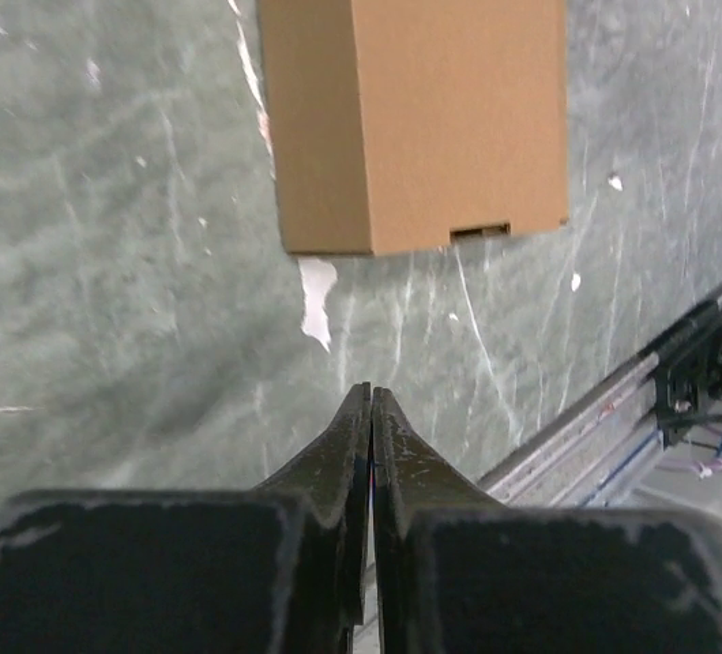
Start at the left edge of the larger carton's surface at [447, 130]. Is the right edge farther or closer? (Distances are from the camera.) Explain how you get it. Normal (right, down, forward): [0.58, 0.11, -0.81]
Result: Farther.
